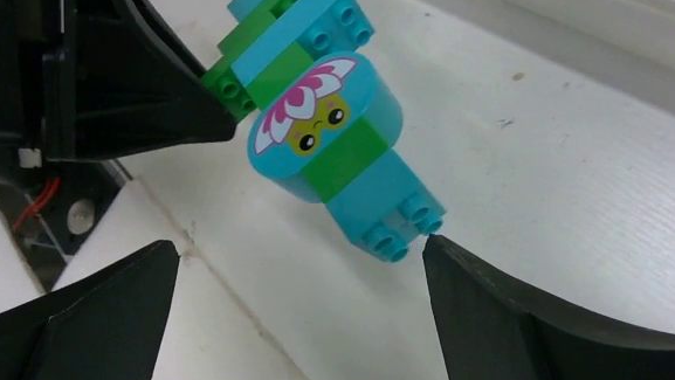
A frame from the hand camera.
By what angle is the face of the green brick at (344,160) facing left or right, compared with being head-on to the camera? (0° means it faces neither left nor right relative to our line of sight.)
27° left
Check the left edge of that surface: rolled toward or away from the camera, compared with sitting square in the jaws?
away from the camera
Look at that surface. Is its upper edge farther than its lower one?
yep
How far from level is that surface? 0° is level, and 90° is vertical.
7°
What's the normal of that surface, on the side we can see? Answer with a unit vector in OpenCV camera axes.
(-0.43, -0.34, -0.84)
